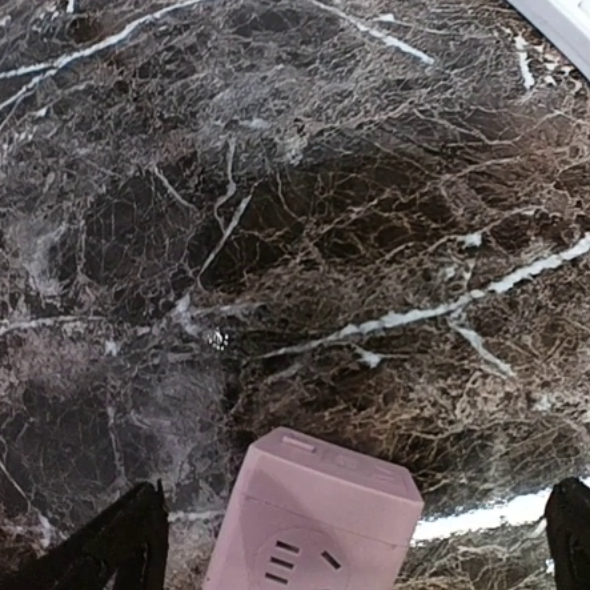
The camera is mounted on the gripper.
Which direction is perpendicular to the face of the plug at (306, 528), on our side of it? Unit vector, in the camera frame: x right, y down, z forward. (-0.17, -0.15, -0.97)
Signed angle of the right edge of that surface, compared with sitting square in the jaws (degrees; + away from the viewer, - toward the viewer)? -1
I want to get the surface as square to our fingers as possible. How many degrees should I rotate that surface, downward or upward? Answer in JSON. {"turn": "down", "degrees": 35}
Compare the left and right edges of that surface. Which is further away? left
